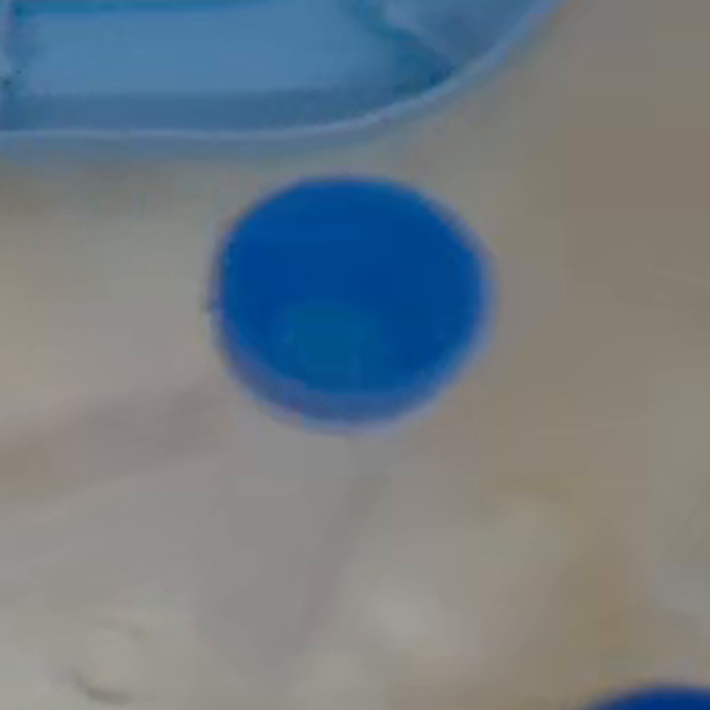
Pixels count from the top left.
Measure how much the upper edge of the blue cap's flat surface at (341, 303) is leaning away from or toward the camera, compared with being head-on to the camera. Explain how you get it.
Normal (right, down, forward): (0.09, -0.04, -0.99)
Result: 4° away from the camera
